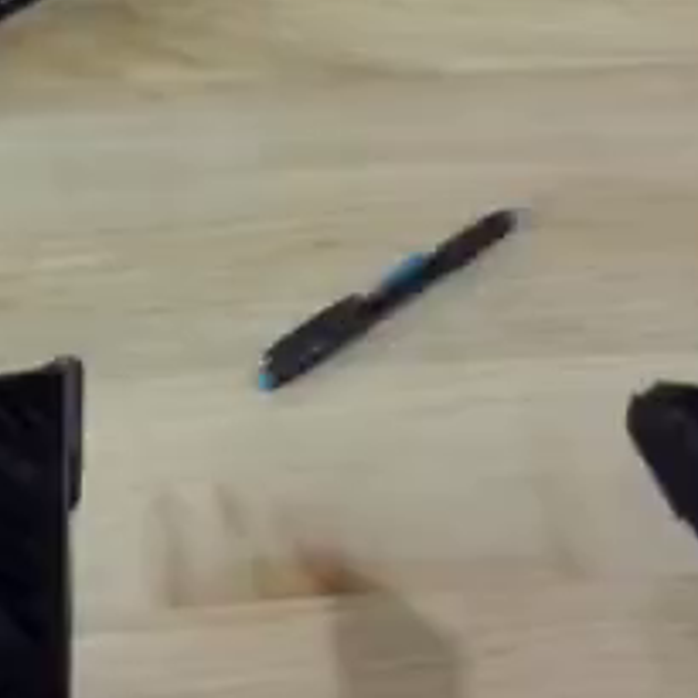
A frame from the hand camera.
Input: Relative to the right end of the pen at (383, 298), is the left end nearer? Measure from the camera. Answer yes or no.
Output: yes
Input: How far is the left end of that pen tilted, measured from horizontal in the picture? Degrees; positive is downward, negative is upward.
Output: 32
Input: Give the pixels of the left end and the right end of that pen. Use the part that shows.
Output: (255, 378) and (518, 215)
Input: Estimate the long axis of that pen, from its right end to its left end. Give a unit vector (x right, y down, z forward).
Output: [-0.79, 0.51, -0.36]
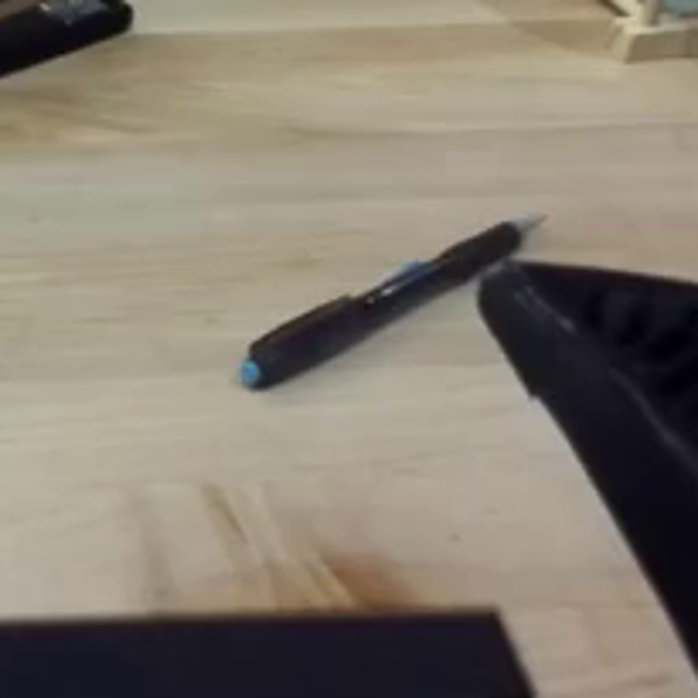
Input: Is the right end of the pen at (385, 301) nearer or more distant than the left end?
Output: more distant
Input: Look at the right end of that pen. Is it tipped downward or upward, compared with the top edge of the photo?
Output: upward
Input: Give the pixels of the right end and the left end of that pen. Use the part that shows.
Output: (542, 219) and (238, 377)
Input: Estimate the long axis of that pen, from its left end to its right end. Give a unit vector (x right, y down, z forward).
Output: [0.69, -0.39, 0.61]
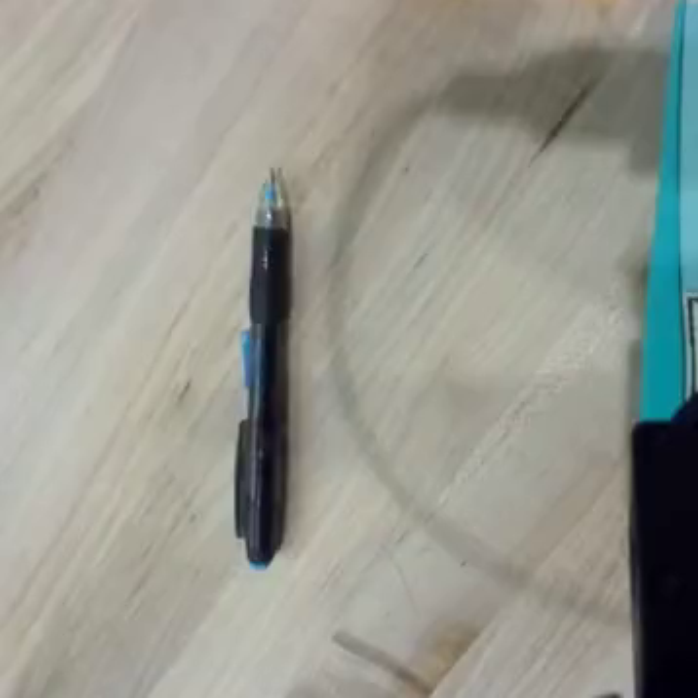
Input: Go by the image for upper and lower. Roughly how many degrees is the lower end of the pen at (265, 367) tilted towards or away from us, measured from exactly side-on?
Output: 14° away from us
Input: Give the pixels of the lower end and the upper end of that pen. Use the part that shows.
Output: (257, 568) and (274, 170)
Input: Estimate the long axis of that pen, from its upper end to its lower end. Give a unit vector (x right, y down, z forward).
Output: [-0.06, 0.98, 0.20]
